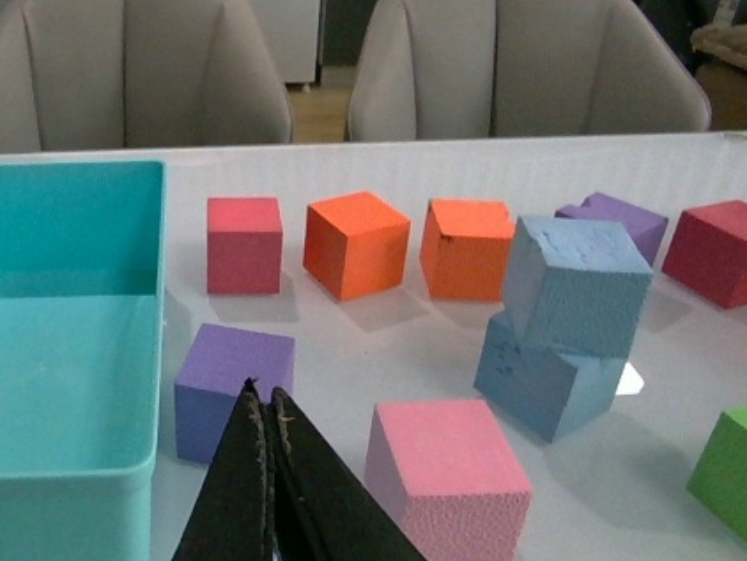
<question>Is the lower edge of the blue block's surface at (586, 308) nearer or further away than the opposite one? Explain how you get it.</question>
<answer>Normal (right, down, forward): [0.02, 0.55, -0.84]
Result: Further away</answer>
